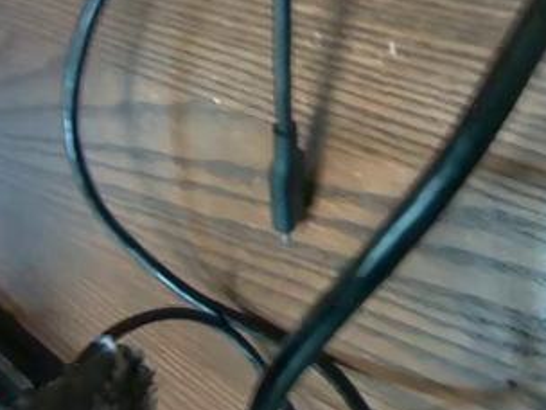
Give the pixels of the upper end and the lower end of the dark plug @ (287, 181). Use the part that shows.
(287, 123) and (287, 240)

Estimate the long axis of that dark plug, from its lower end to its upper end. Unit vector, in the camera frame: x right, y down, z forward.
[-0.01, -0.85, -0.52]

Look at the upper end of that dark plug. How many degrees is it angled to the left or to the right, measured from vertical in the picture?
0 deg

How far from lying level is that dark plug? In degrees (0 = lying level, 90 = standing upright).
0 deg

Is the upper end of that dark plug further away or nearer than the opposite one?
nearer

